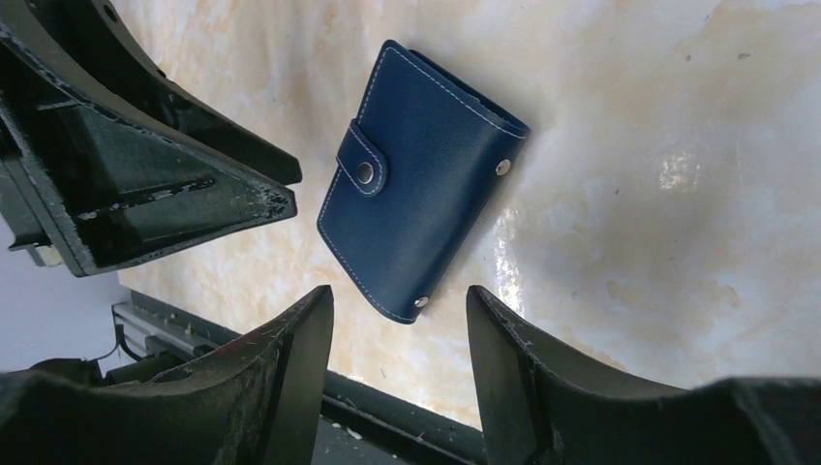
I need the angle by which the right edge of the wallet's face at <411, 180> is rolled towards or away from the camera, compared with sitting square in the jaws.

43° towards the camera.

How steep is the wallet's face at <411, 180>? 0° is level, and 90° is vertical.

2°.

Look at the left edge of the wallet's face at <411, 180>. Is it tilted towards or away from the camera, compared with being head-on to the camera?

Away from the camera.

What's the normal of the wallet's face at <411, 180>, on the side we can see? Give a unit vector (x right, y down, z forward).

[-0.67, 0.11, -0.73]

